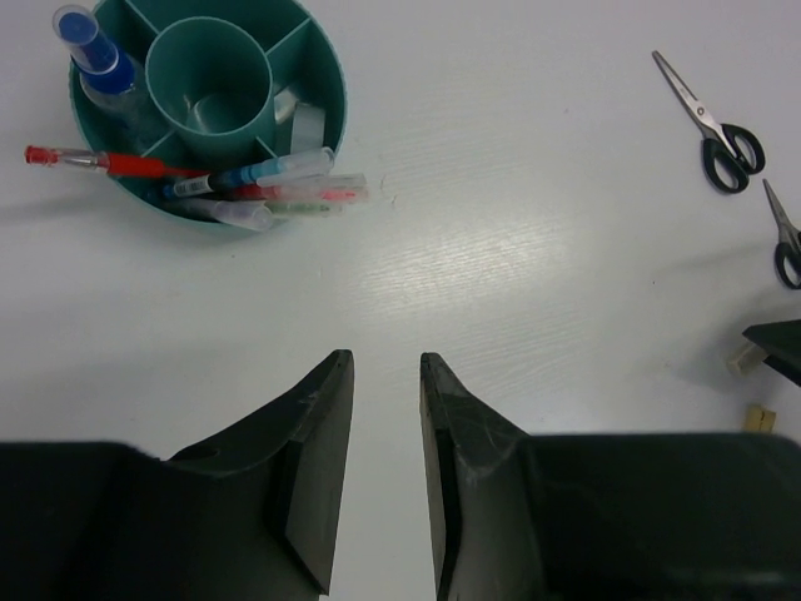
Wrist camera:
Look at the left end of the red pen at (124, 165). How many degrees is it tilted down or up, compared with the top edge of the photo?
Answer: 8 degrees up
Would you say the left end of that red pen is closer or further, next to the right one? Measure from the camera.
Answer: Closer
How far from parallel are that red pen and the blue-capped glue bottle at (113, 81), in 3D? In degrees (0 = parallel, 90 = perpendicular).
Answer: 42 degrees
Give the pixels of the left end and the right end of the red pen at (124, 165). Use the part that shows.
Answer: (25, 151) and (208, 176)
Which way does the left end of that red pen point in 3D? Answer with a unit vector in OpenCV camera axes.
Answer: (-0.51, 0.10, -0.85)
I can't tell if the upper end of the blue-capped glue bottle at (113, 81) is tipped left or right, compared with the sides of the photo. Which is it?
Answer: Left
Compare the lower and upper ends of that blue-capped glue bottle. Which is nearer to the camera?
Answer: The upper end
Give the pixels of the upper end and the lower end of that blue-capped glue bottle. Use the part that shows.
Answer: (61, 7) and (156, 144)
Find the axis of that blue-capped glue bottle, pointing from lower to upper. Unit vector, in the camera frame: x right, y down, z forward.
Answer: (0.13, -0.20, -0.97)
